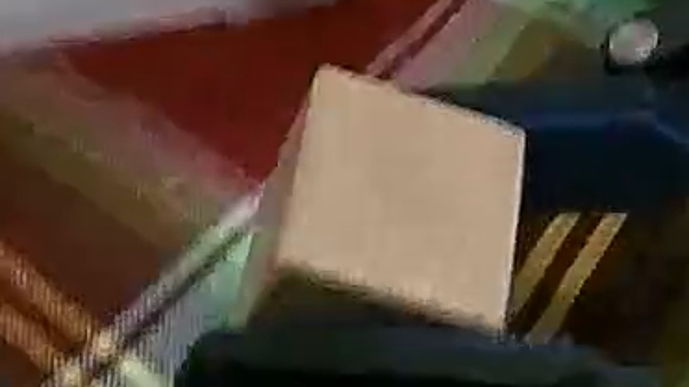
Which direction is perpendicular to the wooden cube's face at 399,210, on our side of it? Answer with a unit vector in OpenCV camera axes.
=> (0.23, -0.56, -0.80)
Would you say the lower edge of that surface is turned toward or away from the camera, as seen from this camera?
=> toward
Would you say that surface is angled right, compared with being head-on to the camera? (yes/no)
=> yes
